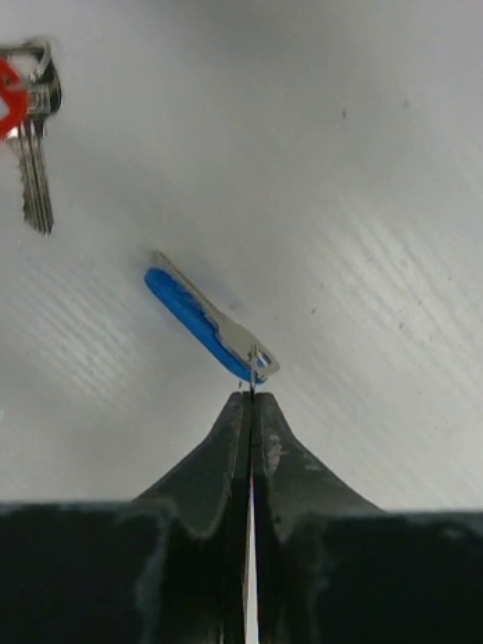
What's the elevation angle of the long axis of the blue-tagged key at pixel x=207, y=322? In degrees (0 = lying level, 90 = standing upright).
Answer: 0°.
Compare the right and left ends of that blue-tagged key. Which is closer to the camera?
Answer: Left.
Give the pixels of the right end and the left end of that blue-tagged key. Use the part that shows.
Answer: x=268, y=378 and x=144, y=263
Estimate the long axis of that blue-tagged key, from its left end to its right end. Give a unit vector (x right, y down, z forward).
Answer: x=0.71, y=0.67, z=0.22
